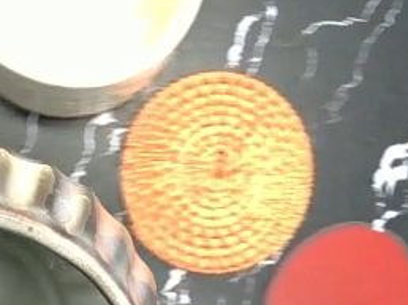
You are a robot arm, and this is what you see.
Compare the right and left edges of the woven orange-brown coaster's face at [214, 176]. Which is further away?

right

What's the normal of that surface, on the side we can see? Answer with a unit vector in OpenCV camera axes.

[0.23, -0.01, -0.97]

